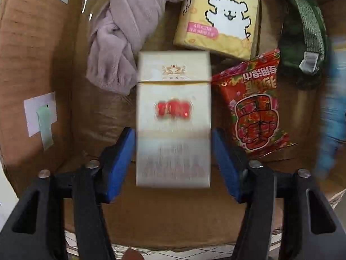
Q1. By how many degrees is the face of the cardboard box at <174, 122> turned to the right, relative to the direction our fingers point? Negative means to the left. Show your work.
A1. Normal (right, down, forward): (-0.04, 0.09, -1.00)
Fingers: (-0.01, -0.50, 0.86)
Result: -3

